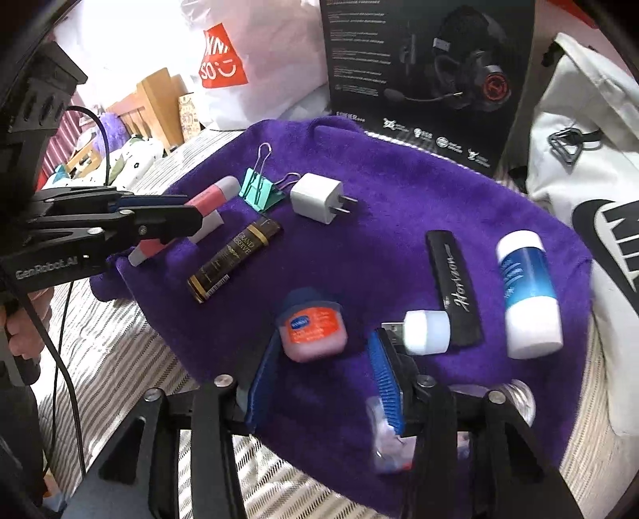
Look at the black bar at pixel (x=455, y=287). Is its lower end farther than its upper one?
No.
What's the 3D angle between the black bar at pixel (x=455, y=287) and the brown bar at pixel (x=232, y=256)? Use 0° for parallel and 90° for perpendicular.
44 degrees.
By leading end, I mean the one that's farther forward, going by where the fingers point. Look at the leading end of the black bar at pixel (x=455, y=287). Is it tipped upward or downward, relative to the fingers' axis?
Up.
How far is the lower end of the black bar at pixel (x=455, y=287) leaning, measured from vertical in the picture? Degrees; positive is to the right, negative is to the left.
18
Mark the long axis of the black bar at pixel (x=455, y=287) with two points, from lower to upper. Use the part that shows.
(x=471, y=346) and (x=434, y=229)
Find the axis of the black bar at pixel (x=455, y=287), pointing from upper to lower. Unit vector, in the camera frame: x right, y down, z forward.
[0.04, 0.82, -0.58]
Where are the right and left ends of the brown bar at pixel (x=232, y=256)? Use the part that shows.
(x=273, y=219) and (x=192, y=295)
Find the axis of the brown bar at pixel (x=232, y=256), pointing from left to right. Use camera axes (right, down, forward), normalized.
[0.66, -0.67, 0.35]
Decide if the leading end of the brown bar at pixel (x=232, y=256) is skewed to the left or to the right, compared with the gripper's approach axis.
Right.
